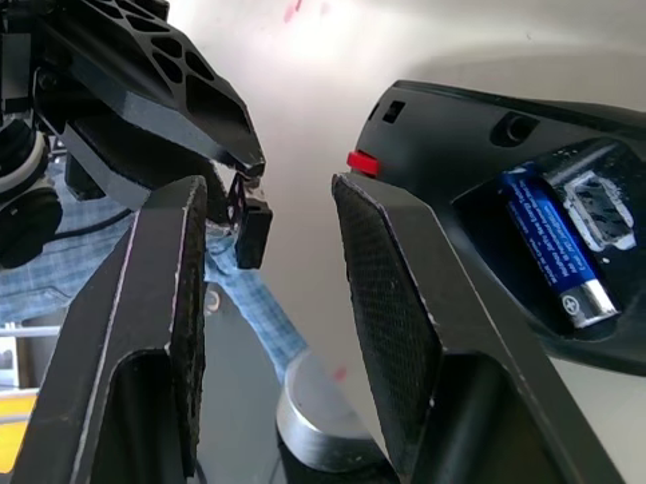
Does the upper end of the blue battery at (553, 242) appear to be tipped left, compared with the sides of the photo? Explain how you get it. Ends: upper (512, 170); lower (598, 323)
Result: yes
